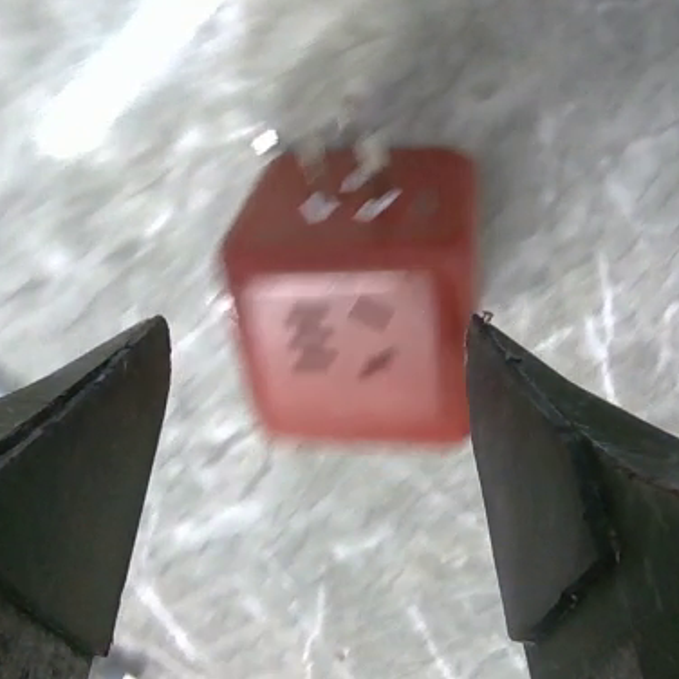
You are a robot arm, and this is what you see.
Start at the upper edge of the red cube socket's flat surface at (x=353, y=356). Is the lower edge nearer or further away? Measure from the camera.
further away

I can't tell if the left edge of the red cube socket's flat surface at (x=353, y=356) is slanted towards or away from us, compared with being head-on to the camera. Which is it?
away

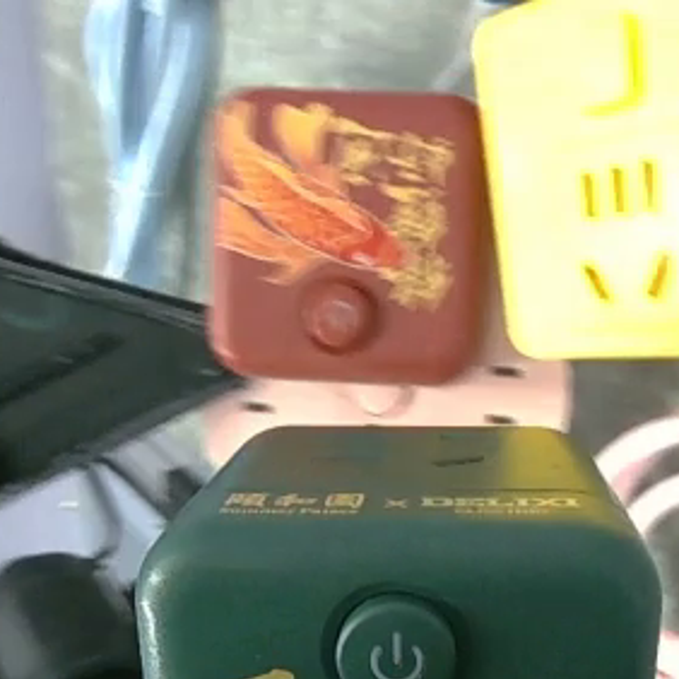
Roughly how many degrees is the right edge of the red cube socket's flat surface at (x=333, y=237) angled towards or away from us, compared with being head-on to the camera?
8° towards

